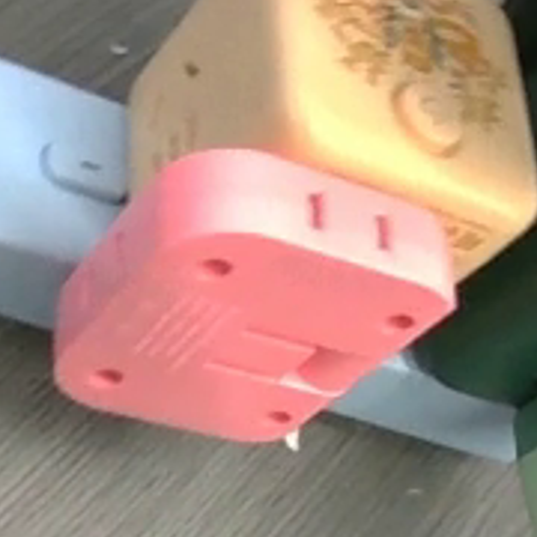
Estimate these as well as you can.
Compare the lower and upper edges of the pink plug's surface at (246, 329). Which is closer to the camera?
upper

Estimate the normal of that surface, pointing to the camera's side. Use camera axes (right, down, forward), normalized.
x=0.07, y=0.80, z=-0.60

